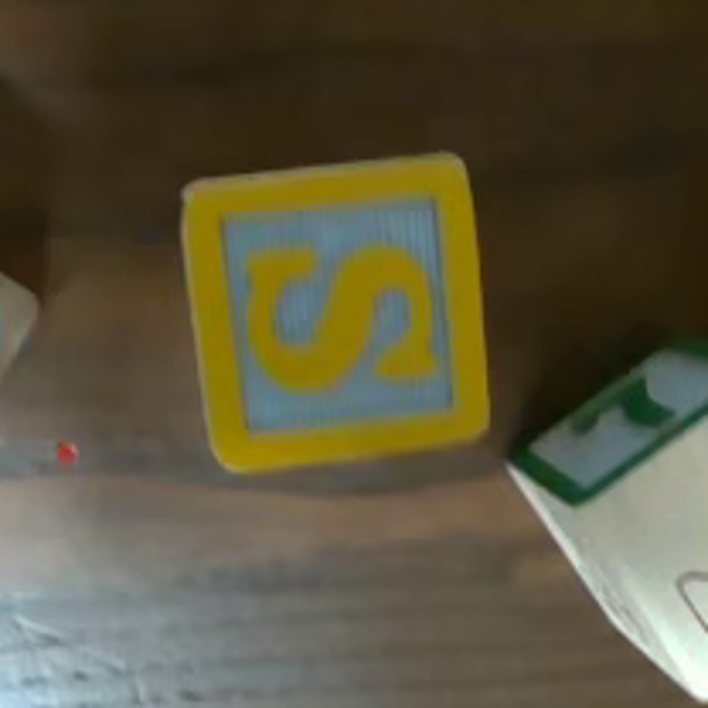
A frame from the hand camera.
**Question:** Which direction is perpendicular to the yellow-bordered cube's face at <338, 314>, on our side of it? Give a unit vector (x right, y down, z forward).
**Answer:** x=0.14, y=0.10, z=-0.99

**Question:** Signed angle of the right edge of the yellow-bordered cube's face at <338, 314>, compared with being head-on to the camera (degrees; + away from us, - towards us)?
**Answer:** 7

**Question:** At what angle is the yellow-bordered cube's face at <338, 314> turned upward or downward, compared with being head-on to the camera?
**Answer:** 4° downward

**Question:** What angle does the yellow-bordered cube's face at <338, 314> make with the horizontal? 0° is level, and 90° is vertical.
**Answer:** 1°

